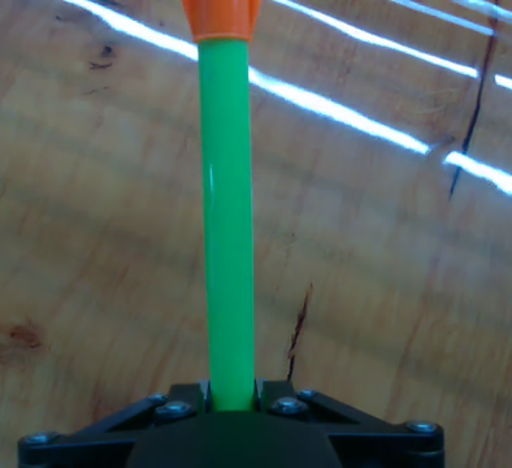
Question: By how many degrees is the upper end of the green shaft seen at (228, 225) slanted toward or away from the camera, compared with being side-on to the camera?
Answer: toward by 5 degrees

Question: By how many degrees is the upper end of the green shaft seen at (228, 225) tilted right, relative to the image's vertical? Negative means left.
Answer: -1

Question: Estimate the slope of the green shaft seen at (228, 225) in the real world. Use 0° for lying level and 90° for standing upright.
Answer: 22 degrees

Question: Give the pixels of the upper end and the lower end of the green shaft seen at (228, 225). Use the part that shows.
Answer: (224, 39) and (232, 410)

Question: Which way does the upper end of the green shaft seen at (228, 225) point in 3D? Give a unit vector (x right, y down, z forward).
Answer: x=-0.02, y=-1.00, z=-0.09

